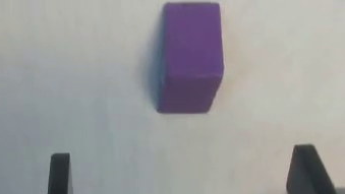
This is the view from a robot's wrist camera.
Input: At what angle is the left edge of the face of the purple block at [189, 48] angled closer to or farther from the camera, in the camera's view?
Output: closer to the camera by 2 degrees
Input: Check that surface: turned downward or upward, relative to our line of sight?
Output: upward
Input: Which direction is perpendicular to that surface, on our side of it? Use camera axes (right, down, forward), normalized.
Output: [0.01, -0.41, -0.91]
